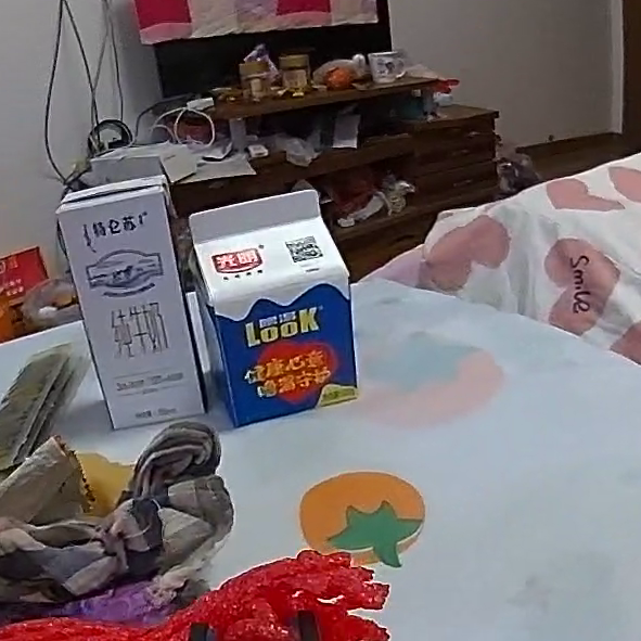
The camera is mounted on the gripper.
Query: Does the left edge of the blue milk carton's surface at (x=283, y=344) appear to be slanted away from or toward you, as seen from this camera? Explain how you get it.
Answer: Normal (right, down, forward): (0.35, 0.37, -0.86)
Result: toward me
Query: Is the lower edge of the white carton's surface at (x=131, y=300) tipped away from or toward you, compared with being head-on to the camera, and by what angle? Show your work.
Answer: Normal (right, down, forward): (0.20, 0.40, -0.89)
Result: away from me by 22°
